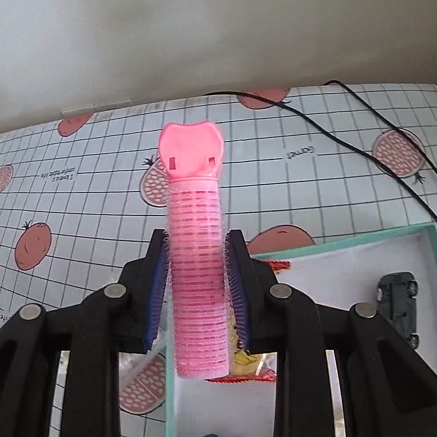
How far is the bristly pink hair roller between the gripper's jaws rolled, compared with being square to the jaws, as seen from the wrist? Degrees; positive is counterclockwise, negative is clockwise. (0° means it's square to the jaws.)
4
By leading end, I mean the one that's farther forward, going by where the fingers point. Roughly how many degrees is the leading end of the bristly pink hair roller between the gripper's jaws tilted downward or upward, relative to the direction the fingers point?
Upward by 62°.
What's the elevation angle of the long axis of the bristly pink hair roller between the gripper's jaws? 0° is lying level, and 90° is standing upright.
22°.
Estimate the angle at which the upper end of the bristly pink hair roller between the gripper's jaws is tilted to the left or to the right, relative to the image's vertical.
To the left by 4°.
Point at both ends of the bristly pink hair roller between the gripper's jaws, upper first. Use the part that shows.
(188, 122) and (205, 379)
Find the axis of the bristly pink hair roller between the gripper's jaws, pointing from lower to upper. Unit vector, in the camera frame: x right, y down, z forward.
(-0.08, -1.00, 0.03)
